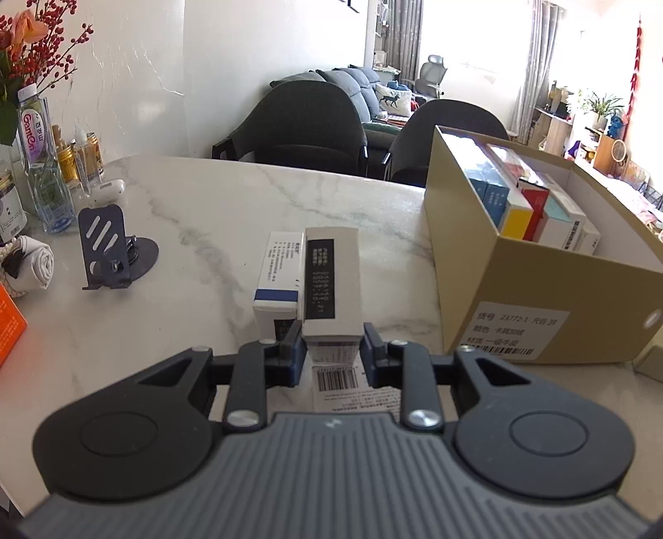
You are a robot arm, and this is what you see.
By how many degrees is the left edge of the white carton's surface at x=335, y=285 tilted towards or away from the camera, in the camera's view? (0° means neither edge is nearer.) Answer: 3 degrees away
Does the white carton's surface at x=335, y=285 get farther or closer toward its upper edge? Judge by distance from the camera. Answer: farther
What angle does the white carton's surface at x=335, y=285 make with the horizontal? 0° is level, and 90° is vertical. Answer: 29 degrees
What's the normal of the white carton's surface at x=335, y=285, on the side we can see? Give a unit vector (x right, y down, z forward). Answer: [-0.07, -0.37, -0.93]
